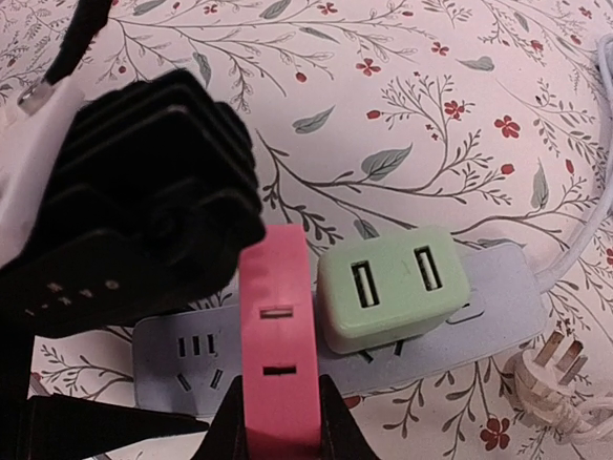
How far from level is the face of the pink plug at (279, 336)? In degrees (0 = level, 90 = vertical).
7 degrees
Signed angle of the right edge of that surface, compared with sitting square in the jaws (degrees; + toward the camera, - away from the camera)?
1
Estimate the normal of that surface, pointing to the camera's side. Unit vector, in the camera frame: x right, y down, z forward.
x=0.04, y=-0.37, z=-0.93
